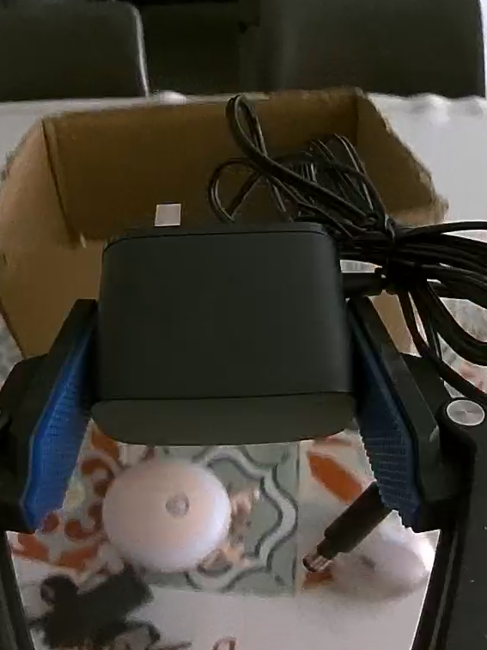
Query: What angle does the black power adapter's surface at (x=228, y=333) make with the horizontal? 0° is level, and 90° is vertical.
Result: 12 degrees
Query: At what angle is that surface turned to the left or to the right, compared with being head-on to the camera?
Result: 5 degrees to the left
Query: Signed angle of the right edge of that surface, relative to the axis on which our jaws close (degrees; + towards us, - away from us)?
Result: 5
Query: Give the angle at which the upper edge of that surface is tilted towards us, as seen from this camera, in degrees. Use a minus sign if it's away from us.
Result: -27
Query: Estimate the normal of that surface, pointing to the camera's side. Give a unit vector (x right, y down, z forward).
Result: (-0.05, -0.47, -0.88)
